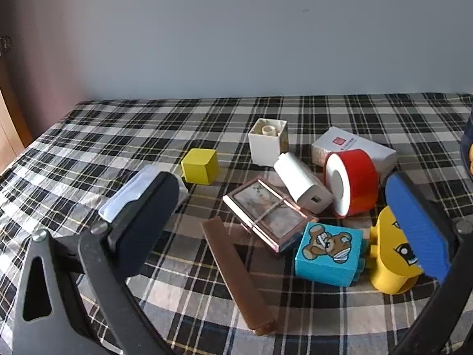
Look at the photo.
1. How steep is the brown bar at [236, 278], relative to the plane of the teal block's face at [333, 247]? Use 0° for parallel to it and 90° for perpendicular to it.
4°.
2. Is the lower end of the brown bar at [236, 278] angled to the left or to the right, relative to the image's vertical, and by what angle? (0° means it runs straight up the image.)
27° right.
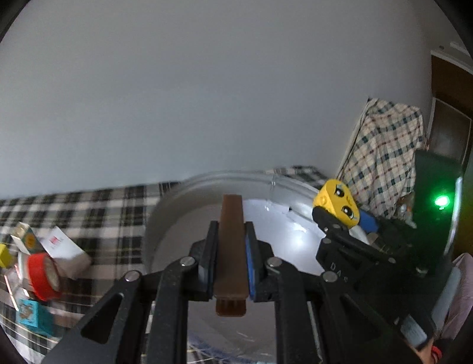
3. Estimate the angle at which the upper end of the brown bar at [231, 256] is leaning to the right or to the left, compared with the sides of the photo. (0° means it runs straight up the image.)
1° right.
